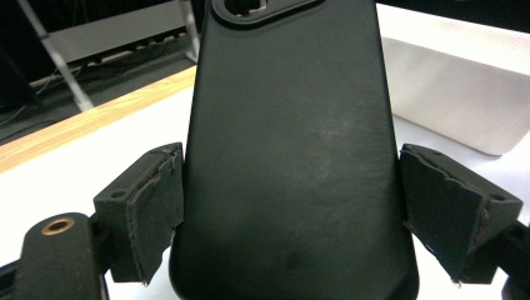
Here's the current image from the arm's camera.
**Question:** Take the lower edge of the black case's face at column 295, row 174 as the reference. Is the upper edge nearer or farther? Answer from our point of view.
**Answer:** Farther.

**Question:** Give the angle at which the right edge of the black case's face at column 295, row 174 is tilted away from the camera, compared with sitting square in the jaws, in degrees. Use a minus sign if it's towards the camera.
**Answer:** -2

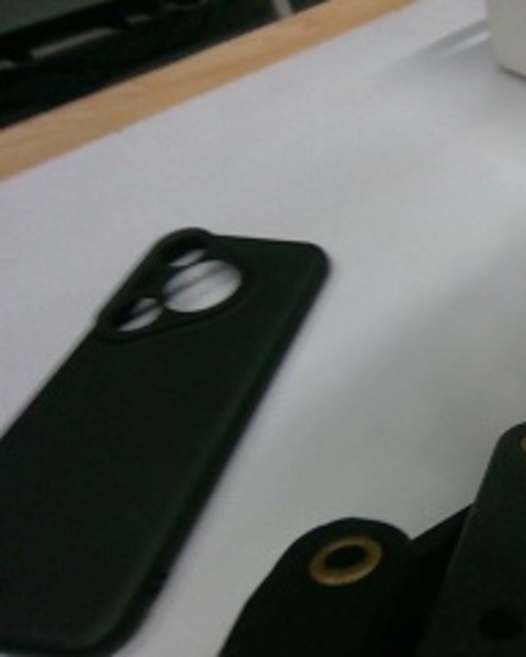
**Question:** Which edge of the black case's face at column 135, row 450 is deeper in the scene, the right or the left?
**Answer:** The left edge.

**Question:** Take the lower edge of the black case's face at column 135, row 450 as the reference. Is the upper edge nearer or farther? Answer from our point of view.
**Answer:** Farther.

